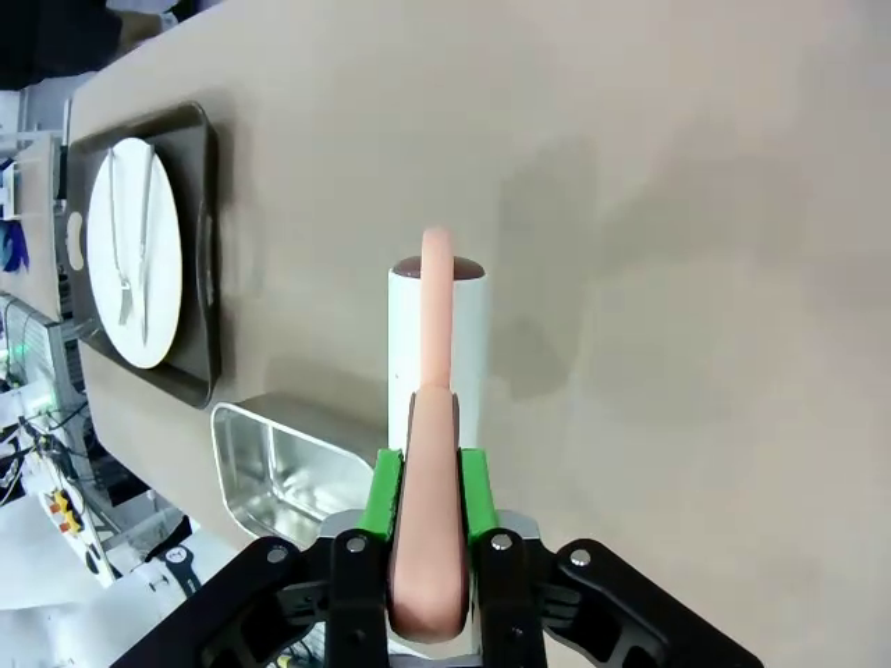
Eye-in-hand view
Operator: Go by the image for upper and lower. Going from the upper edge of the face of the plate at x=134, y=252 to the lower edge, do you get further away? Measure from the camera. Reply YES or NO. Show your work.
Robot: Normal (right, down, forward): (-0.51, 0.24, -0.83)
Result: YES
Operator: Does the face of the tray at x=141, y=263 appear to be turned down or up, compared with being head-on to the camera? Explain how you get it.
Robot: Normal (right, down, forward): (-0.51, 0.23, -0.83)
Result: down
